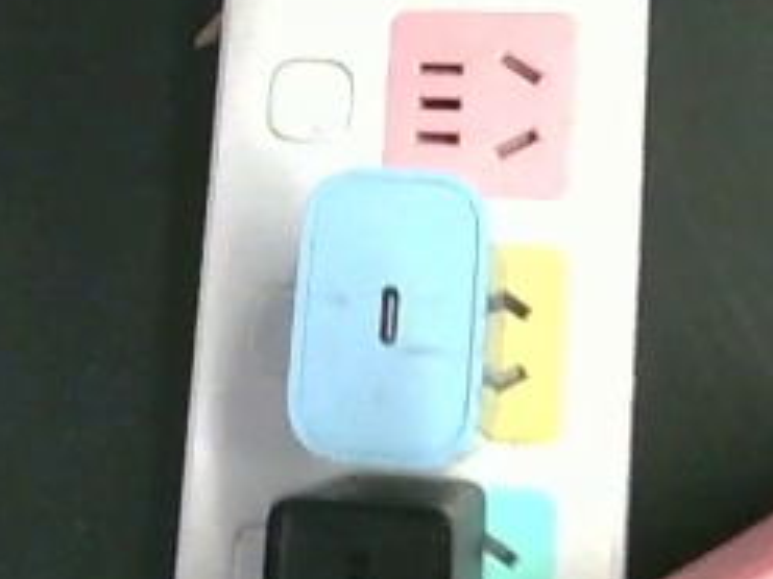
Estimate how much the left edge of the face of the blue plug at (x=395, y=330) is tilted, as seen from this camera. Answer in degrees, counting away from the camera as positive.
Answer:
5
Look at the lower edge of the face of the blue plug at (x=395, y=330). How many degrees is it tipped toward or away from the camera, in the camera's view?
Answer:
Toward by 4 deg
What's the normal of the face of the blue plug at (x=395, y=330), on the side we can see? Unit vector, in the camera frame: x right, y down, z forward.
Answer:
[-0.10, -0.11, -0.99]
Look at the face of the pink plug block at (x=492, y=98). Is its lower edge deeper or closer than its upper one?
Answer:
Closer
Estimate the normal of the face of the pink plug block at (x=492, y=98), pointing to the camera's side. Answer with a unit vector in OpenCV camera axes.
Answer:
[-0.15, -0.08, -0.99]
